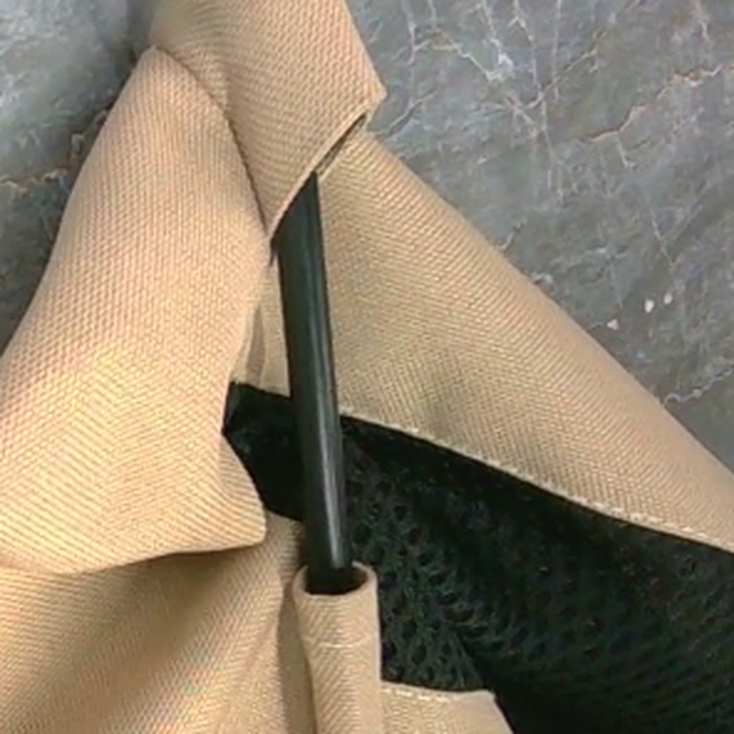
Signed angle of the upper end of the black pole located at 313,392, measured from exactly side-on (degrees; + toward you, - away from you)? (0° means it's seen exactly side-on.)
1
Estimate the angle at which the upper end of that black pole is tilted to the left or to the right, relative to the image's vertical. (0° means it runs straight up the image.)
6 deg left
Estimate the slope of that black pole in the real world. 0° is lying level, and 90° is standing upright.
11 deg
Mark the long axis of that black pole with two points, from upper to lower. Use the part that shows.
292,181 and 333,594
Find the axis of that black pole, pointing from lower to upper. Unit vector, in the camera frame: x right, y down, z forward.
[-0.12, -0.99, 0.00]
